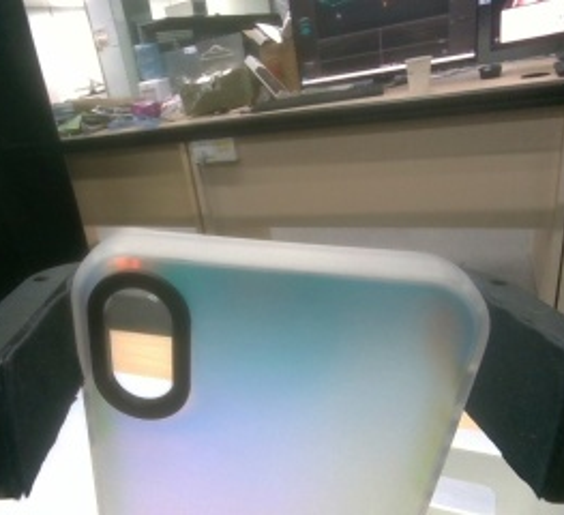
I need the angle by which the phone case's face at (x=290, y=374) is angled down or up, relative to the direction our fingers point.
down by 4 degrees
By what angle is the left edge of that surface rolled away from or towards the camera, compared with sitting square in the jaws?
away by 5 degrees
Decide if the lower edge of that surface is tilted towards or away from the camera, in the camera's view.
away
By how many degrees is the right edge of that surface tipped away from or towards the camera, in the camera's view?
away by 4 degrees
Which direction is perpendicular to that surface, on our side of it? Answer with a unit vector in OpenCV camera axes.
[0.05, 0.37, -0.93]
